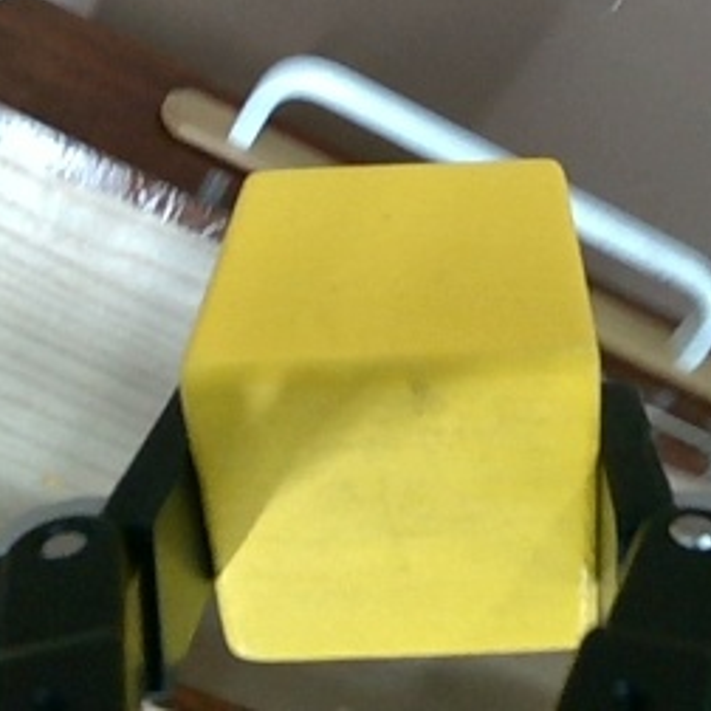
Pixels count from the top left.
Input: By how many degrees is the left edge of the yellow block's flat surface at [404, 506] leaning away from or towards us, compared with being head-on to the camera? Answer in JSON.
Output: {"direction": "away", "degrees": 4}
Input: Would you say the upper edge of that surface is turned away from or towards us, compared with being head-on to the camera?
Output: Towards.
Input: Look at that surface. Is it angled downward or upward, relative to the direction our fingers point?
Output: Down.
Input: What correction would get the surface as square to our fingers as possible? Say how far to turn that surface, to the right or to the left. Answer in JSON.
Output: {"turn": "right", "degrees": 1}
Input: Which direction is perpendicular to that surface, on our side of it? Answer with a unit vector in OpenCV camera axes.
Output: [-0.09, 0.58, -0.81]
